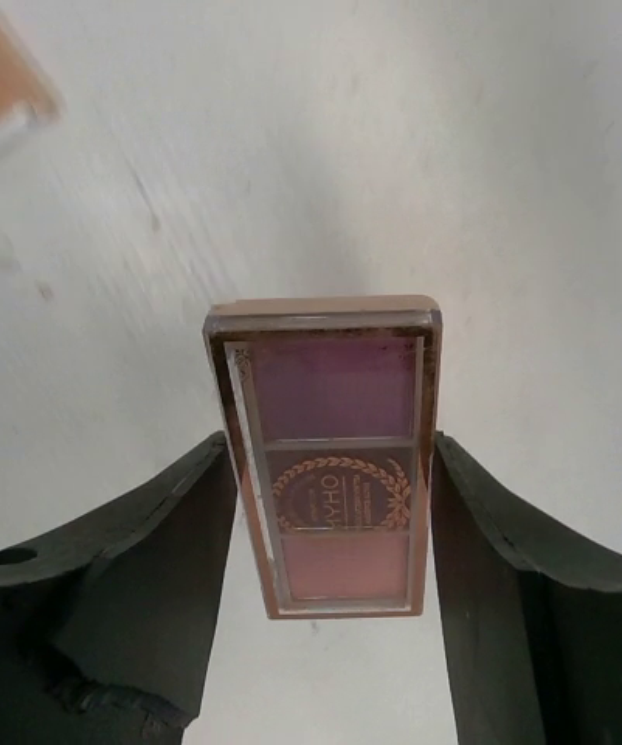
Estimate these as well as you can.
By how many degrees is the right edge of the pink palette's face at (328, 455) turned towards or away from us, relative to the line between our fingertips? Away from us by 1 degree
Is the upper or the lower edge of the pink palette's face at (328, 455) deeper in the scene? The lower edge
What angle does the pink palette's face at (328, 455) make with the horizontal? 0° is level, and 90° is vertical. 16 degrees
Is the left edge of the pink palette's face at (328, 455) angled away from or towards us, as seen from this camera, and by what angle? Away from us by 3 degrees
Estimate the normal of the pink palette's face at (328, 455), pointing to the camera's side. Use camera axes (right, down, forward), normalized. x=-0.06, y=0.57, z=-0.82
